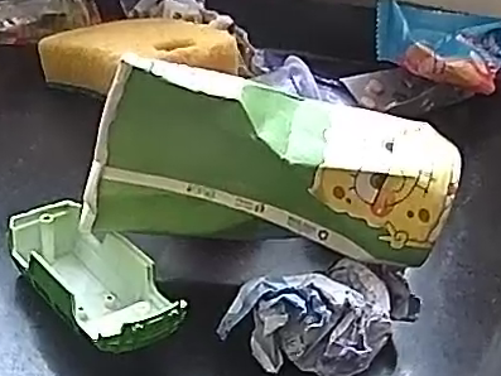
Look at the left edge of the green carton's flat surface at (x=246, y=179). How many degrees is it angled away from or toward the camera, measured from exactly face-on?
toward the camera by 2°

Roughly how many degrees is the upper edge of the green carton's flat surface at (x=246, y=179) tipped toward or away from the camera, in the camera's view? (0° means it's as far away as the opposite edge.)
toward the camera by 13°

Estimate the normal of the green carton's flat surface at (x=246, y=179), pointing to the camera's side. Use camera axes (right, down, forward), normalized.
x=0.03, y=0.24, z=-0.97

